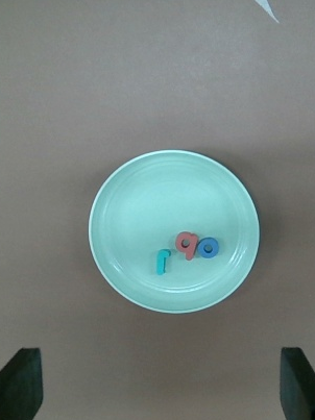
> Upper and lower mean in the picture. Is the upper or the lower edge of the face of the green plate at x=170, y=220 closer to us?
the upper edge
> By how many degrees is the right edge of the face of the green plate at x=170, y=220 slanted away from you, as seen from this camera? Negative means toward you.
-5
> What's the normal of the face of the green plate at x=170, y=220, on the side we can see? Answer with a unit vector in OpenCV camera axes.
(-0.11, 0.22, -0.97)
